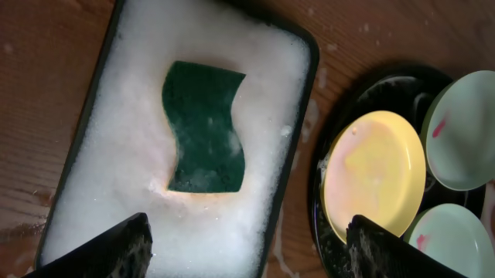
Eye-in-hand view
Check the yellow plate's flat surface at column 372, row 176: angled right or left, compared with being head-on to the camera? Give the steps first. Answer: Normal (right, down, forward): [0.38, 0.06, -0.92]
Result: Right
